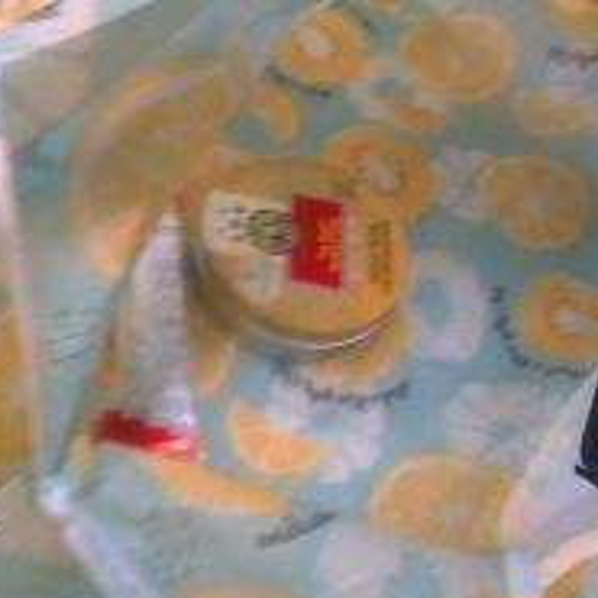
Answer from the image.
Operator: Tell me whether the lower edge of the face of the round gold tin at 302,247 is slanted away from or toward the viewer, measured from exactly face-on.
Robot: toward
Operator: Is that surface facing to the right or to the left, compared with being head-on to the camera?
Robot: right
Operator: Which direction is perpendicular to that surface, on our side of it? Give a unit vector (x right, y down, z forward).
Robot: (0.30, -0.53, -0.79)
